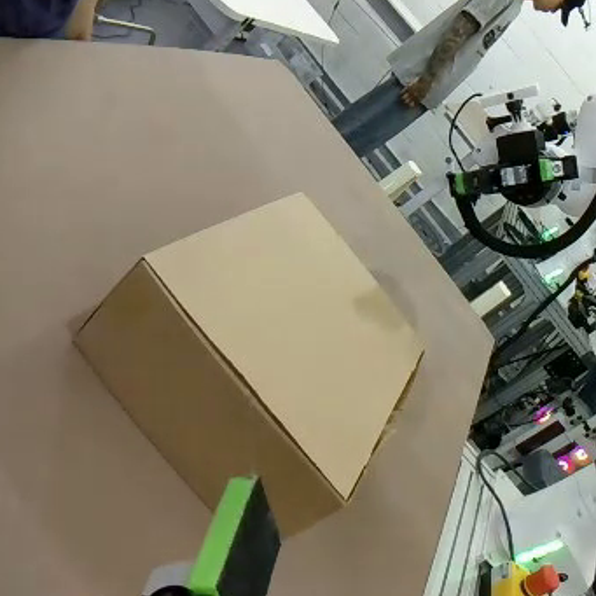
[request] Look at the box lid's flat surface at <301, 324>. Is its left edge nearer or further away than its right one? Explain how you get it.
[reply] Normal (right, down, forward): [0.68, -0.56, -0.48]
Result: Nearer
